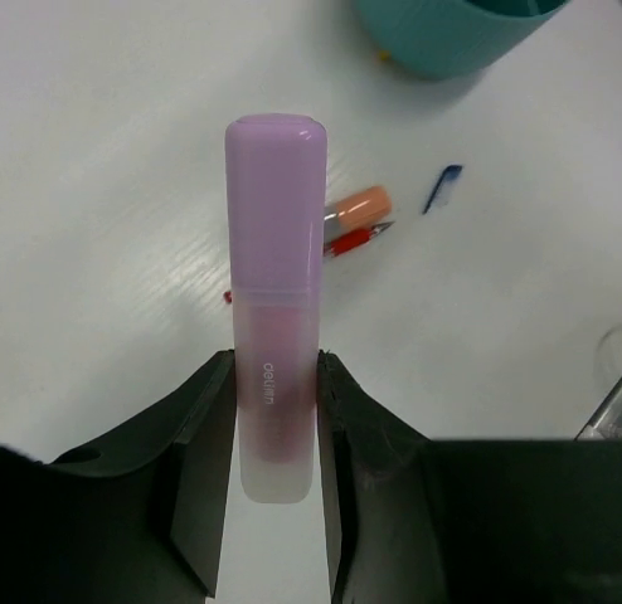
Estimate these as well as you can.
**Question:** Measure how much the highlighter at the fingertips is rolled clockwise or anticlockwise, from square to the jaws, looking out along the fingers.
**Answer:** 3 degrees clockwise

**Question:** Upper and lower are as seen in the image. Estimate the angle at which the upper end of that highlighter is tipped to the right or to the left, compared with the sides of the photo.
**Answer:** 1 degree to the right

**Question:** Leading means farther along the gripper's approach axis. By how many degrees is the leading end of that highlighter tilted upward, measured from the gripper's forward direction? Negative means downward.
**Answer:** 66

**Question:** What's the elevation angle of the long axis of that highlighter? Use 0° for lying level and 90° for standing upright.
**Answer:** 29 degrees

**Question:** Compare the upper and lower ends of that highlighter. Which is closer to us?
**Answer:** the upper end

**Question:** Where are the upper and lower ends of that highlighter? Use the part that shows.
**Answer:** (279, 114) and (272, 502)

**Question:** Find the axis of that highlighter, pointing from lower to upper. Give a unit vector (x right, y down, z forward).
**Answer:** [0.05, -0.90, -0.43]

